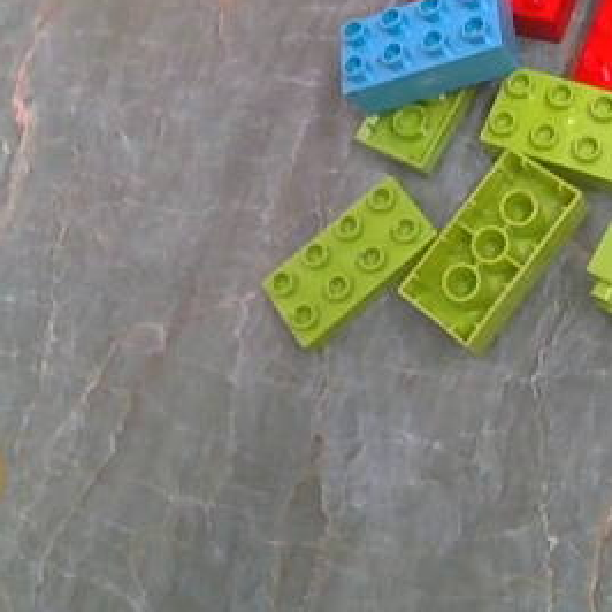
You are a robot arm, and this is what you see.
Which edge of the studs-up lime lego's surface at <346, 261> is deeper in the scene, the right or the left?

left

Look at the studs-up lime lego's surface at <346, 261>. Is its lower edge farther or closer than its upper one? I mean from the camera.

closer

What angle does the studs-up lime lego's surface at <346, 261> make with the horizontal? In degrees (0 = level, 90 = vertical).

1 deg

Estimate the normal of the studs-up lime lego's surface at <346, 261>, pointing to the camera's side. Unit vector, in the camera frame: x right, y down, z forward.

[-0.42, -0.21, -0.88]

